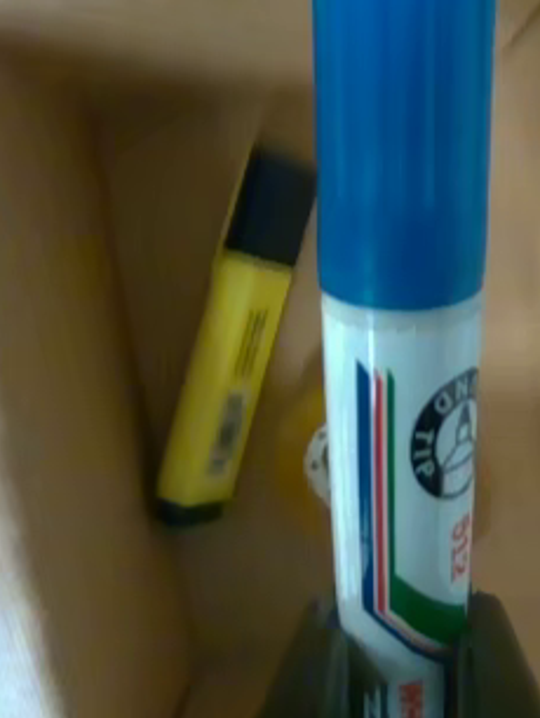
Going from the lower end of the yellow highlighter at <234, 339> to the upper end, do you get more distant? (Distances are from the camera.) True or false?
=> false
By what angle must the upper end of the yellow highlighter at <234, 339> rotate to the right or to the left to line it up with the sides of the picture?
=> turn it to the left by 15°
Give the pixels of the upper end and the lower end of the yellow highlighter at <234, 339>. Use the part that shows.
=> <284, 155> and <183, 527>
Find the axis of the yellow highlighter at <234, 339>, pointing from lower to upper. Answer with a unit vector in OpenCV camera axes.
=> [0.26, -0.95, -0.14]
